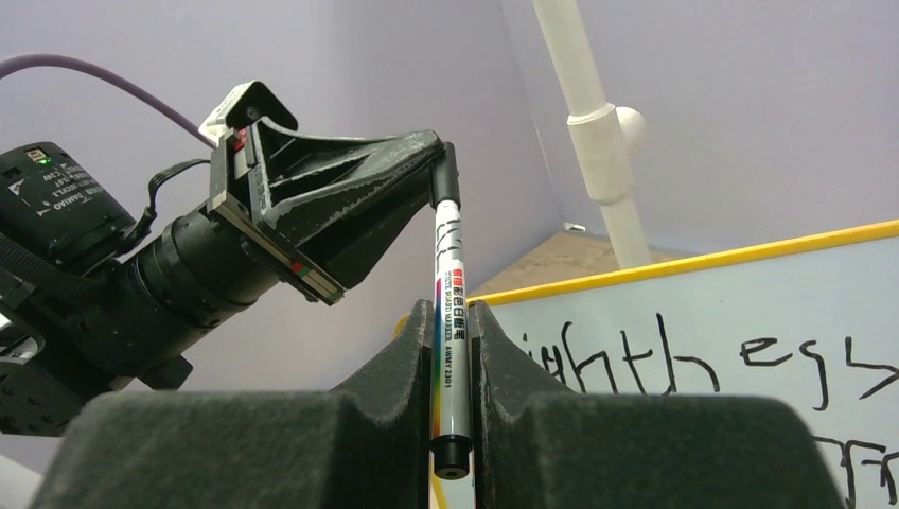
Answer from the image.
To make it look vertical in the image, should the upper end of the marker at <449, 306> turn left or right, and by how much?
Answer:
Turn it 1 degree right
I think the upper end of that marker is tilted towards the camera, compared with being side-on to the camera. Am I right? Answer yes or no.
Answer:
No
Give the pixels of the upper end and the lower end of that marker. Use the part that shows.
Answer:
<446, 143> and <452, 479>
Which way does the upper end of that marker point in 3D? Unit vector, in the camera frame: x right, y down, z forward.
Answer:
[-0.01, -0.59, 0.81]
